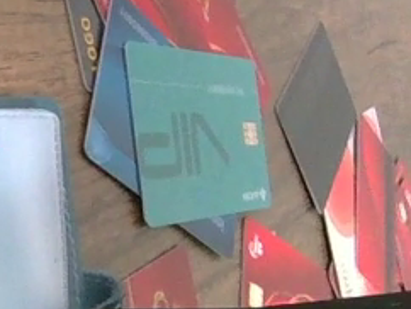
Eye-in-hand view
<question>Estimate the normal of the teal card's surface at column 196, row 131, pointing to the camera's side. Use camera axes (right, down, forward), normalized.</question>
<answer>[0.89, -0.13, -0.43]</answer>
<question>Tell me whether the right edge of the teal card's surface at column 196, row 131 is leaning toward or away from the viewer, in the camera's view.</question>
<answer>Away.</answer>
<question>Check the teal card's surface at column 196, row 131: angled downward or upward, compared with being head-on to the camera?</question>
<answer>Up.</answer>
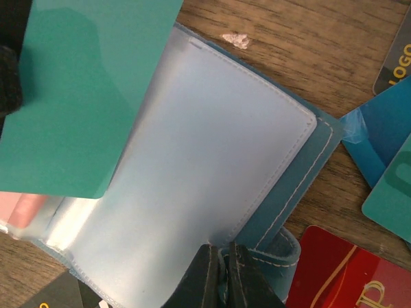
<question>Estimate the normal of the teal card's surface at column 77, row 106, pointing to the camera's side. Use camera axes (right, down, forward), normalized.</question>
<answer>[0.51, 0.44, -0.74]</answer>
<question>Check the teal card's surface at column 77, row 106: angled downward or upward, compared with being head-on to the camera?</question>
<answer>Down.</answer>
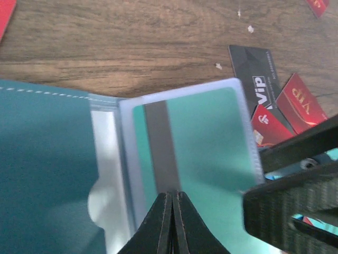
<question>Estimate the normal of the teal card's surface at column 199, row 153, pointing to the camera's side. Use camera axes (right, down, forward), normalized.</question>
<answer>[-0.08, -0.19, -0.98]</answer>
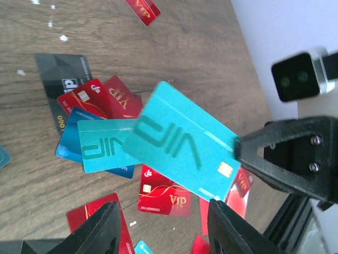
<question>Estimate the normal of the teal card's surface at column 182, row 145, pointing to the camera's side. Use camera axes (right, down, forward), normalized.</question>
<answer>[0.37, -0.10, -0.92]</answer>
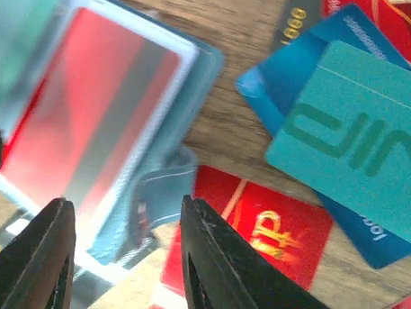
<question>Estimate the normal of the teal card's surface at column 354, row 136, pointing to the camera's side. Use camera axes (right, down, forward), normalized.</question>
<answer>[-0.06, 0.10, -0.99]</answer>
